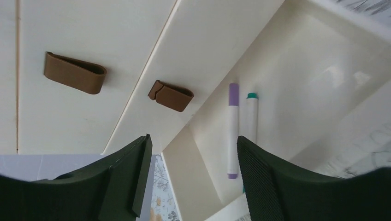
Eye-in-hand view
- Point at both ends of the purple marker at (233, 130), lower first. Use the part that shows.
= (232, 179) and (234, 83)
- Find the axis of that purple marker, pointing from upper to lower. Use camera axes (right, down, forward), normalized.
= (-0.01, 1.00, 0.08)
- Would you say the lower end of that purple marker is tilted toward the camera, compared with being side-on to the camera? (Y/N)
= N
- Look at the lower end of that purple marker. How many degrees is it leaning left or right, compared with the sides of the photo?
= 1 degree left
